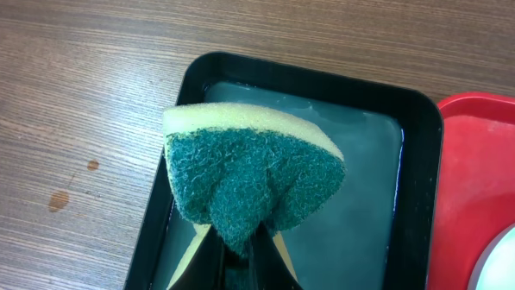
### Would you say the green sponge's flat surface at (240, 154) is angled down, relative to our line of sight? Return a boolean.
true

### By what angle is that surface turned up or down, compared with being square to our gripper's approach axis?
0 degrees

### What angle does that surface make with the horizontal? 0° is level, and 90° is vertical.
40 degrees

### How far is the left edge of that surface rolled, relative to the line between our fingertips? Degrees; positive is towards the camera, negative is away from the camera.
7

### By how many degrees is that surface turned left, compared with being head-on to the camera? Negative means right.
-8

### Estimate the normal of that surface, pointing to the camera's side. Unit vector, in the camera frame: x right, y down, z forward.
(0.17, 0.47, -0.87)

